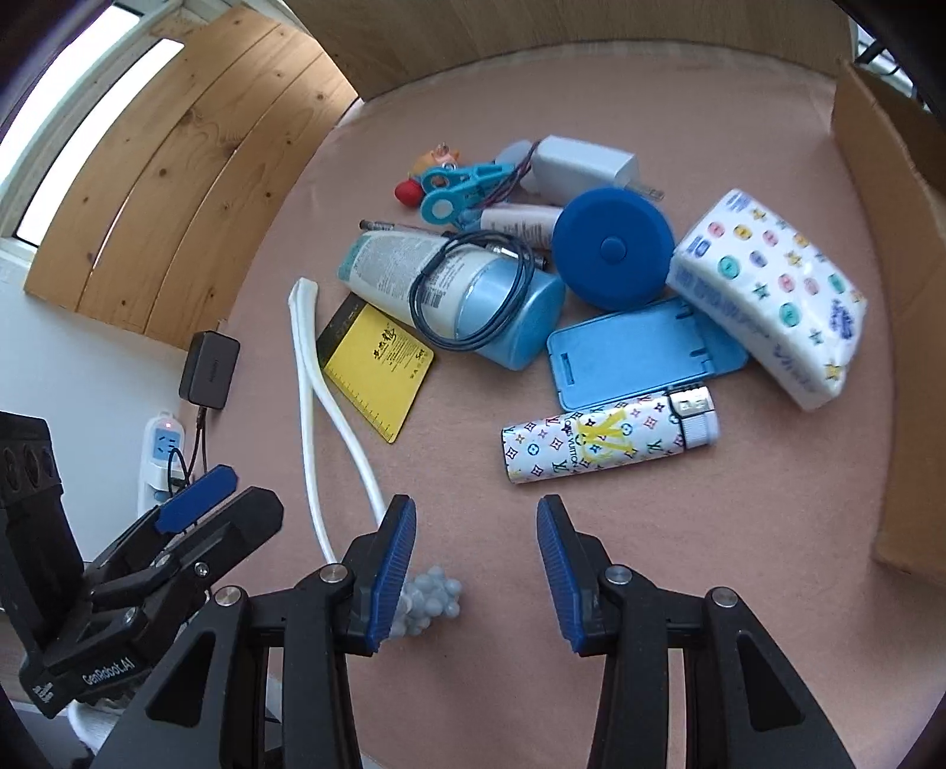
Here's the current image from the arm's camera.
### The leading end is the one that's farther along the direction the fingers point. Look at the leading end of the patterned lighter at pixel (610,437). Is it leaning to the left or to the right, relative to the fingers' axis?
to the left

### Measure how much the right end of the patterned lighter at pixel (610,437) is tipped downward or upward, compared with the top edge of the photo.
upward by 12°

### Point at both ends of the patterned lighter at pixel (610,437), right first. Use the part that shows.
(716,413) and (503,459)

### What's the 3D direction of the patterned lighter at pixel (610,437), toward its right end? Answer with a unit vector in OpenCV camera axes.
(0.89, -0.24, -0.39)

